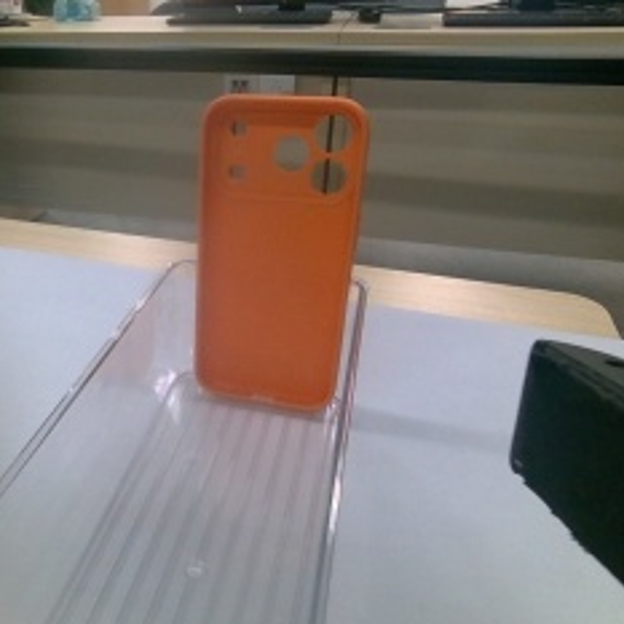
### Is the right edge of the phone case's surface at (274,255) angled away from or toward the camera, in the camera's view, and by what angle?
Toward by 7 degrees.

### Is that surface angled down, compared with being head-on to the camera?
Yes.

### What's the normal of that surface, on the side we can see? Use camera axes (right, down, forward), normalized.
(-0.07, 0.31, -0.95)

